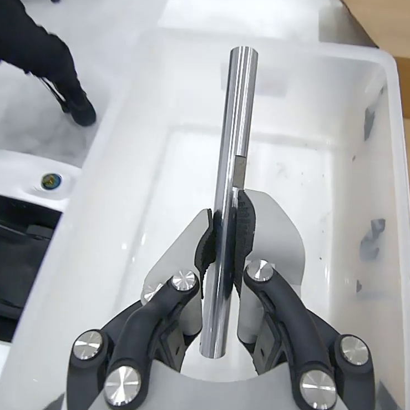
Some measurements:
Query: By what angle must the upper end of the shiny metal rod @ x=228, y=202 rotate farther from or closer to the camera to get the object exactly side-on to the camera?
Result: Turn it closer to the camera by 5 degrees
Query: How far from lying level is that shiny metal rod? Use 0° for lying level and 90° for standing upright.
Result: 19 degrees
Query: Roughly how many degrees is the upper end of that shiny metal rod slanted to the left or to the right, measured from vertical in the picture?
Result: To the right by 6 degrees
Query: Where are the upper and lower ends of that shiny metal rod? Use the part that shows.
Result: x=244, y=46 and x=211, y=358
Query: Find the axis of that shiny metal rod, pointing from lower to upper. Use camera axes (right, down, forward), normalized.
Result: x=0.11, y=-0.99, z=0.04
